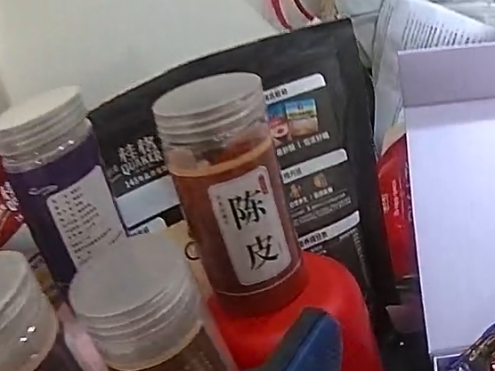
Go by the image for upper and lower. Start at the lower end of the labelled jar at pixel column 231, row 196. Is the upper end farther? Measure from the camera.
no
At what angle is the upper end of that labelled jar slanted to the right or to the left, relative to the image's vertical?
to the left by 15°
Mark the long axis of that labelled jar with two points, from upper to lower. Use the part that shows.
column 204, row 77 and column 266, row 312
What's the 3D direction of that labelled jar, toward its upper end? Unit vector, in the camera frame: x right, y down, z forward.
(-0.23, -0.91, -0.35)
